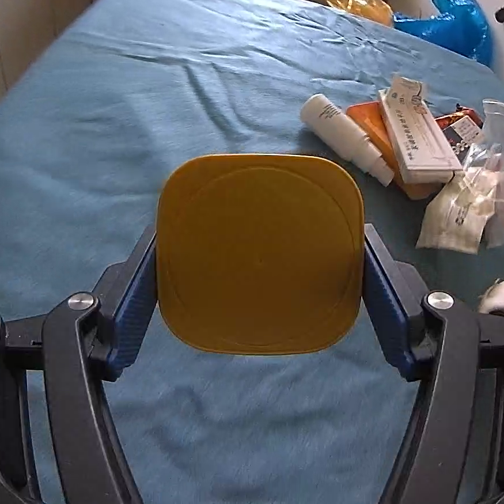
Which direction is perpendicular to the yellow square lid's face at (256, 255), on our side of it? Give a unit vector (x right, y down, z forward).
x=0.06, y=0.15, z=-0.99
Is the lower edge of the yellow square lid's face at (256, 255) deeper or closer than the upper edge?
deeper
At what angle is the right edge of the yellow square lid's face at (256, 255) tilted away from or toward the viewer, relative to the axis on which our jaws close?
4 degrees away from the viewer
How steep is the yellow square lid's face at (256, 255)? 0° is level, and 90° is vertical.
37 degrees
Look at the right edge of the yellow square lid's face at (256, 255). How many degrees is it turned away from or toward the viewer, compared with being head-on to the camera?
4 degrees away from the viewer
